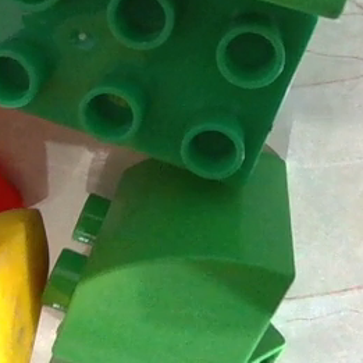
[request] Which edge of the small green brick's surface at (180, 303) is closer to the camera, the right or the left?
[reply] right
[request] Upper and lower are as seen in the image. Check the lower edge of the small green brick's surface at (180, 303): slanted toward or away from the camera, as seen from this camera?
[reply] away
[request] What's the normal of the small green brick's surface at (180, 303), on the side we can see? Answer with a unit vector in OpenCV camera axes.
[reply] [-0.12, 0.63, -0.77]
